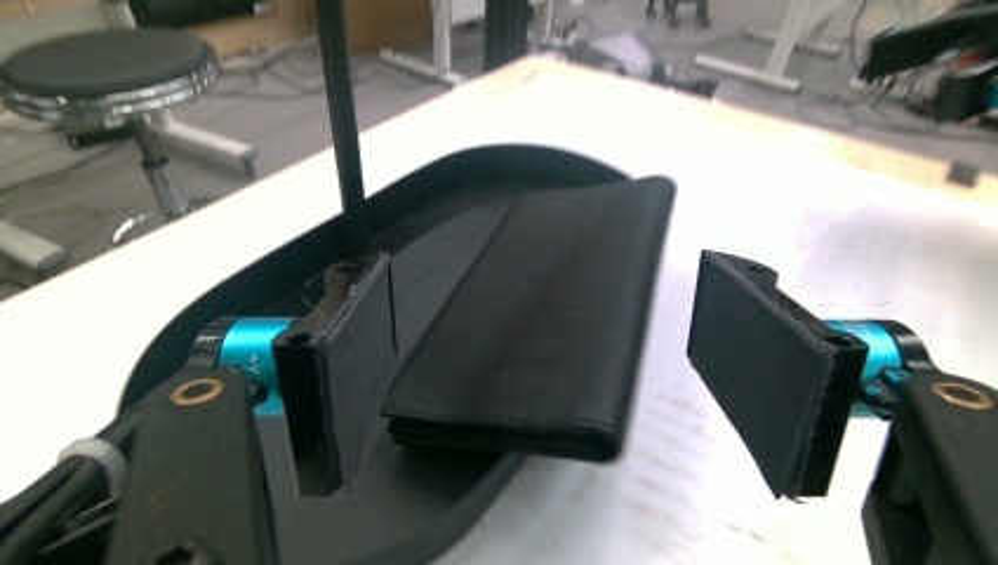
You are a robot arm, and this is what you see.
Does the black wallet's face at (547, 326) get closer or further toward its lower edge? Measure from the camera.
Closer

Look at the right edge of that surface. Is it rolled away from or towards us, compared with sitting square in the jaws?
Towards us

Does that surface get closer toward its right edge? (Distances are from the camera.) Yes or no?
Yes

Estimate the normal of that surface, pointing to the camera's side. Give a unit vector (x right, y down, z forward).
(-0.29, -0.82, -0.50)

